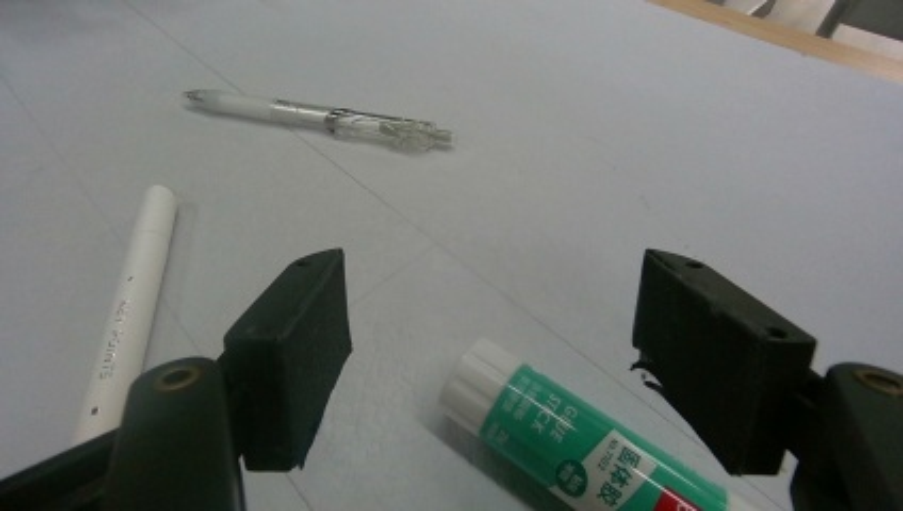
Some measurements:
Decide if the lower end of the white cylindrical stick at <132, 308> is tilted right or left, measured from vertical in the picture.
Left
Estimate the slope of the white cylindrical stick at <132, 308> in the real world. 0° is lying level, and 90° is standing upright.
0°
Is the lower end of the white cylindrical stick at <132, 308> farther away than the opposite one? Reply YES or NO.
NO
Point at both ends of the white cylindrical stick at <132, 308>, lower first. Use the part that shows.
<95, 444> and <165, 187>
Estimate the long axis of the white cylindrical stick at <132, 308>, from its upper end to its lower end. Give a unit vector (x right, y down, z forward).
x=0.22, y=0.74, z=-0.63
